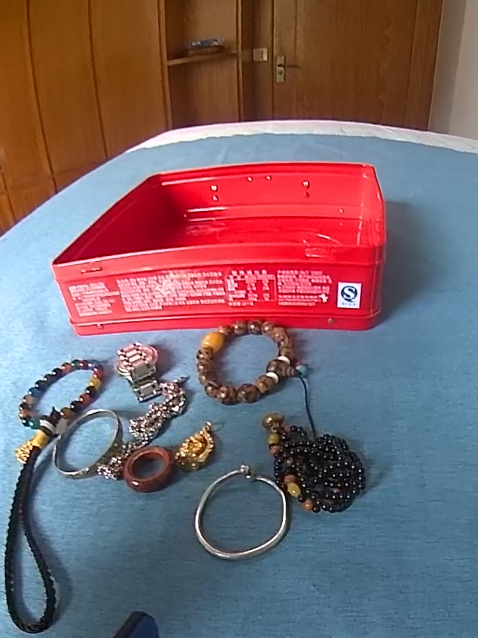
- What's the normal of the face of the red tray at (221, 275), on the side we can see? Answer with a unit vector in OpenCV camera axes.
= (-0.19, 0.55, -0.81)
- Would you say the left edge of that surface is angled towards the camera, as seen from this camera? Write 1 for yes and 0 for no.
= 0
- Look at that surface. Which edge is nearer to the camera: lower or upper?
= upper
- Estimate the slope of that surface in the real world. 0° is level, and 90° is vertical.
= 90°
